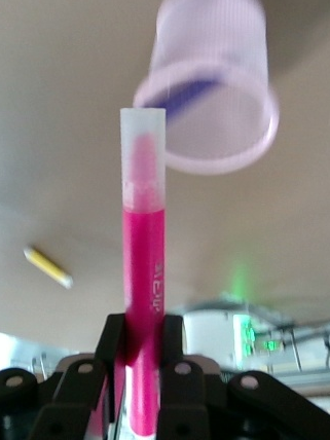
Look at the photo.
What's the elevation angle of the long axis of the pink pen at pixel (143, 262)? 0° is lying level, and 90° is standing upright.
46 degrees
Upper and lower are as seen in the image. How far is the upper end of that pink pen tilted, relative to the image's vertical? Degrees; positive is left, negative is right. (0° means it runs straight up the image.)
0
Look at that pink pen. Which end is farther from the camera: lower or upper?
the lower end
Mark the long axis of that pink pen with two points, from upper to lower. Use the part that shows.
(143, 108) and (144, 436)
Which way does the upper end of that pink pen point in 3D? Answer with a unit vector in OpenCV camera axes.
x=0.01, y=-0.97, z=-0.24
